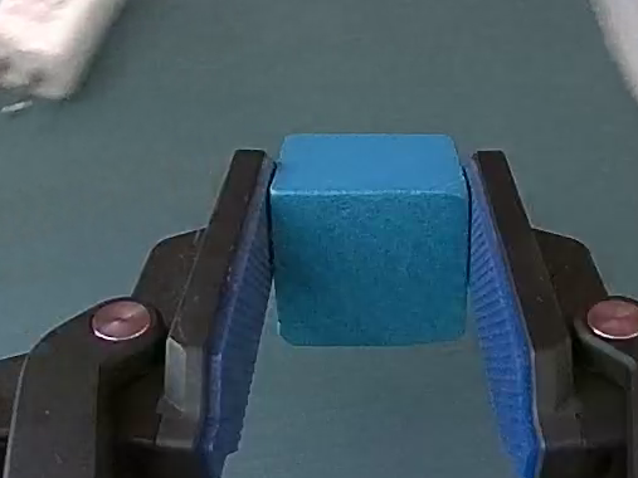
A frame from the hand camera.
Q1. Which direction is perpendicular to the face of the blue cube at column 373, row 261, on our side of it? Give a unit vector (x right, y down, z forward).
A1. (0.00, 0.59, -0.81)

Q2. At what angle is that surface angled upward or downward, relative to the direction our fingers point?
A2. down by 1°

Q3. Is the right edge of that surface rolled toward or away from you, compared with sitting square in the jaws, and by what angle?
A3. away by 3°

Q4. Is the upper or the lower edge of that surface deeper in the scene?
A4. lower

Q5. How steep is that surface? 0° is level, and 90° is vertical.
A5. 61°

